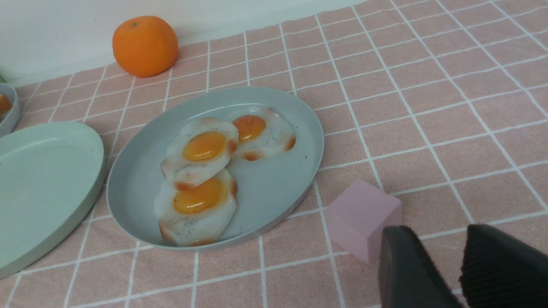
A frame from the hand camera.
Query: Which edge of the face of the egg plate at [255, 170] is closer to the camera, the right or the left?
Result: right
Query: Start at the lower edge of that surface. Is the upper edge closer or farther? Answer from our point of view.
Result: farther
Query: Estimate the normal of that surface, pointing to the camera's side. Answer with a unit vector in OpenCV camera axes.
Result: (-0.20, -0.69, -0.70)
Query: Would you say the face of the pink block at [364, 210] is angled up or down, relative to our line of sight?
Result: up
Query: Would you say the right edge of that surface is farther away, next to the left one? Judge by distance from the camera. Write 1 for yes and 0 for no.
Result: 0
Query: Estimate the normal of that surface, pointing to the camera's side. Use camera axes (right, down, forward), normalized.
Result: (-0.29, -0.68, -0.68)
